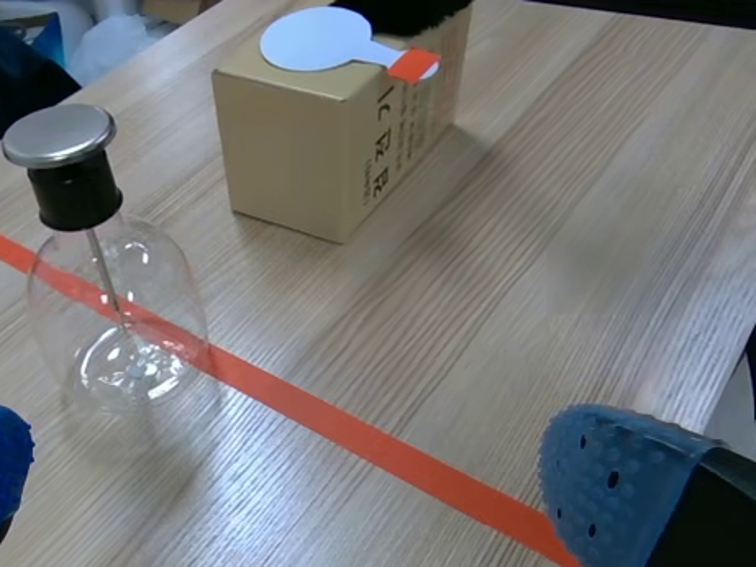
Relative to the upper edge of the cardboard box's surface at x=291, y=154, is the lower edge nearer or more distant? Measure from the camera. More distant.
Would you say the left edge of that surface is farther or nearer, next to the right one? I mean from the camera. Farther.
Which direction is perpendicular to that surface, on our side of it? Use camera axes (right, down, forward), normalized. [-0.44, 0.58, -0.69]
